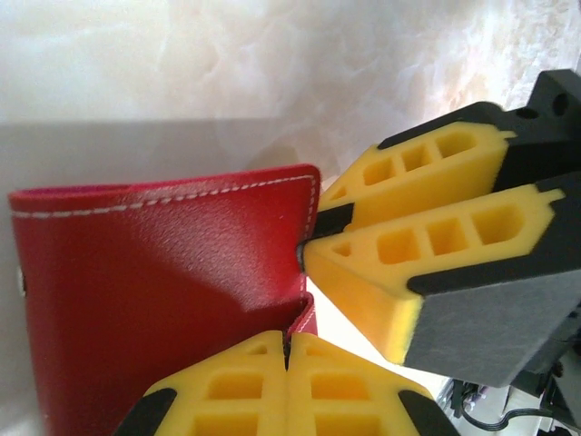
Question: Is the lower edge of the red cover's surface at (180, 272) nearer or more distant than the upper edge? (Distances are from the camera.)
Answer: More distant.

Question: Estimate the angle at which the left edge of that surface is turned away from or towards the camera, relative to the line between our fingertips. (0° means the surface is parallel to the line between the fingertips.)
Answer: Towards the camera by 42°.

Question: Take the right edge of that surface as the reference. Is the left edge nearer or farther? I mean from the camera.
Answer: Nearer.

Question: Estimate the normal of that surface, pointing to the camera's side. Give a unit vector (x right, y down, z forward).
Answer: (0.68, 0.24, -0.69)

